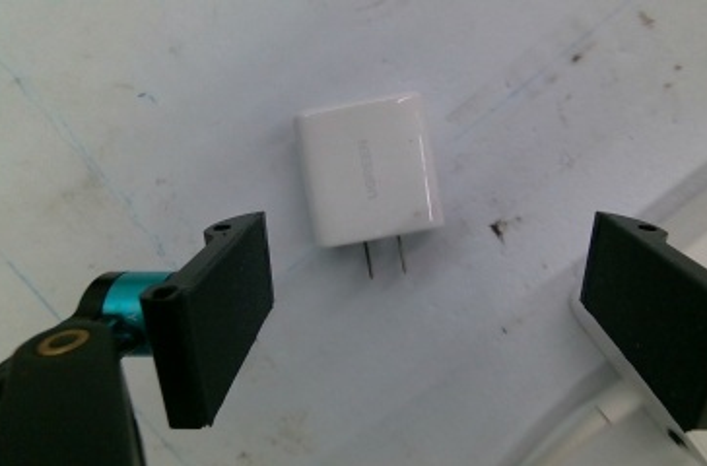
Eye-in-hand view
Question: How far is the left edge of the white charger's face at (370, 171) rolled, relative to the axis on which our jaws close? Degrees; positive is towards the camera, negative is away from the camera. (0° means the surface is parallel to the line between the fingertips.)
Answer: -1

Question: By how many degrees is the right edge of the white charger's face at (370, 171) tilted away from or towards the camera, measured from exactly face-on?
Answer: 4° towards.

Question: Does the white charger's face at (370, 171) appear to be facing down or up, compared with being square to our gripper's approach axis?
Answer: Up.

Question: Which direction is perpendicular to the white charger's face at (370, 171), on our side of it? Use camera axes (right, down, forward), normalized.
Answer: (-0.10, 0.06, -0.99)

